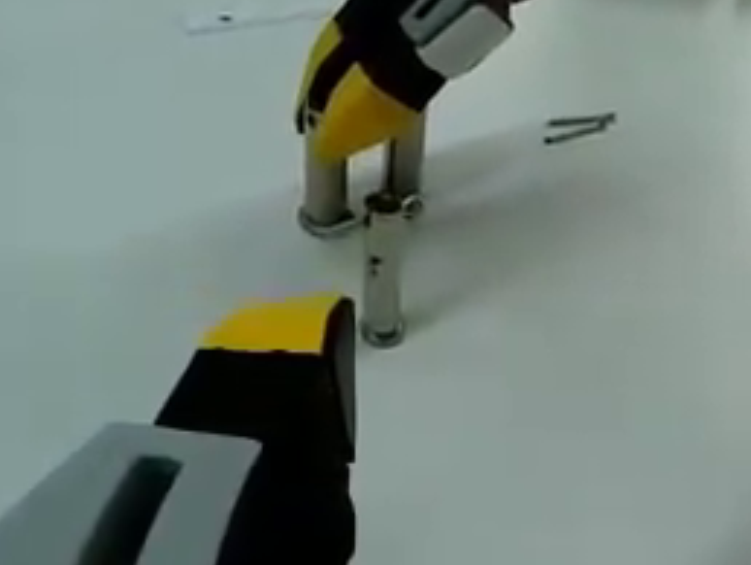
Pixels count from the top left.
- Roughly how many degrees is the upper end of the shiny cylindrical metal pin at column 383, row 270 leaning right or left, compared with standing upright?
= right by 1 degree
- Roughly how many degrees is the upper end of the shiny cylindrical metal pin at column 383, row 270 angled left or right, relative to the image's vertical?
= right by 2 degrees
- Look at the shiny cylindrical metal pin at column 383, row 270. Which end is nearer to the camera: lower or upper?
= upper
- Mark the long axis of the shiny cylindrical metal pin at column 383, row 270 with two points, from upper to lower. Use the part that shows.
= column 387, row 193 and column 381, row 347
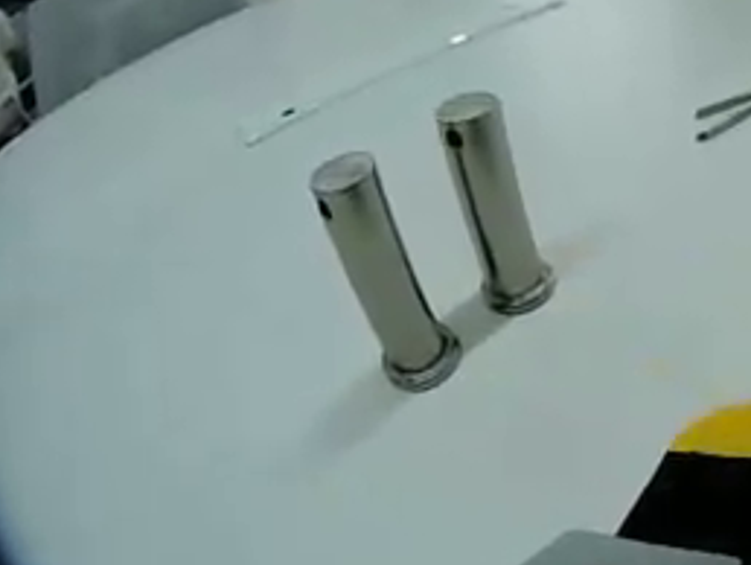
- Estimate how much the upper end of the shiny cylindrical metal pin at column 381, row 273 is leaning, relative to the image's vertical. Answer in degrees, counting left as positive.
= 23
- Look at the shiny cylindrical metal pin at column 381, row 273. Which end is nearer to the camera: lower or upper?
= upper
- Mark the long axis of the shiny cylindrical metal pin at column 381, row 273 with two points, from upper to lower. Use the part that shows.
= column 338, row 157 and column 435, row 385
